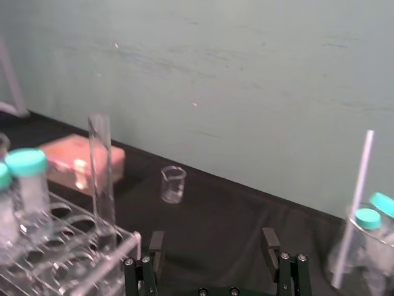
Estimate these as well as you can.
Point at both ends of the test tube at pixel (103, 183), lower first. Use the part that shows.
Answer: (107, 255) and (99, 114)
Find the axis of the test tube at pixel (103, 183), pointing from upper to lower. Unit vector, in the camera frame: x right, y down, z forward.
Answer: [-0.04, 0.98, 0.22]
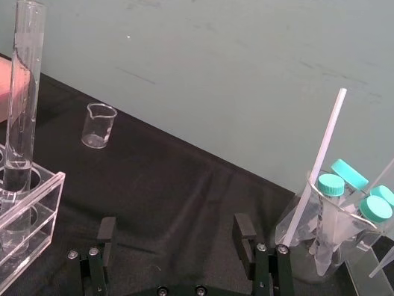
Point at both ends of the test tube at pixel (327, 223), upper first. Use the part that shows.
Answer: (333, 174) and (320, 275)
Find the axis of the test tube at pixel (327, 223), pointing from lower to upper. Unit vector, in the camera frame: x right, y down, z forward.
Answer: [-0.08, -0.85, -0.51]
